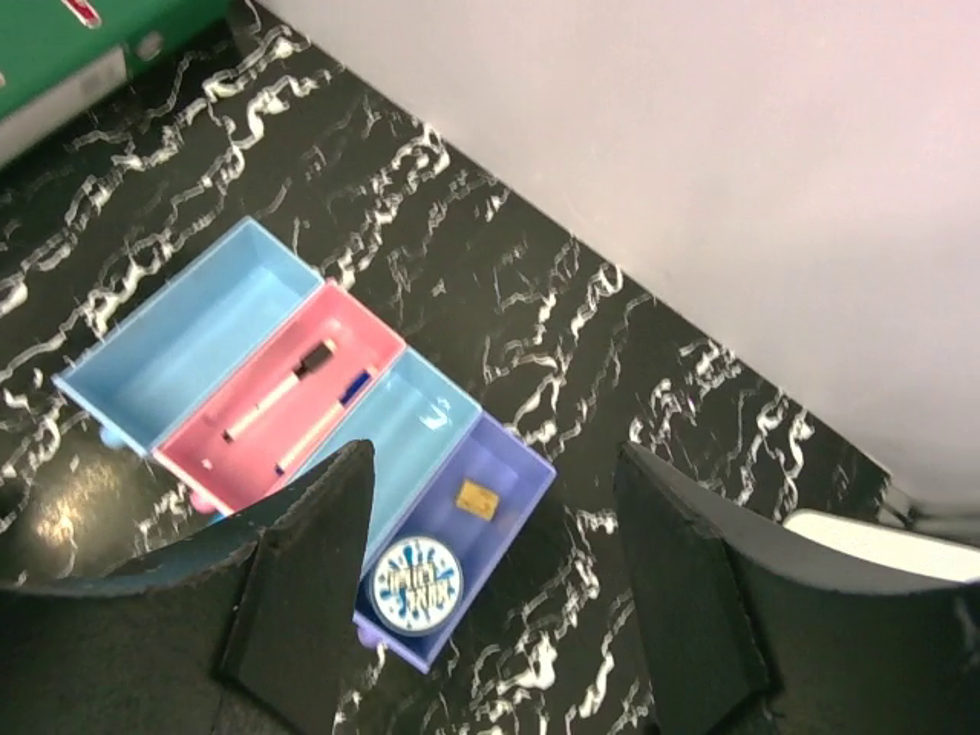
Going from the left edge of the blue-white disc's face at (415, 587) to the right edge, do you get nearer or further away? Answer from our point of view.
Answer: Further away
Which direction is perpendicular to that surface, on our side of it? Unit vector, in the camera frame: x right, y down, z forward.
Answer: (0.28, -0.23, -0.93)
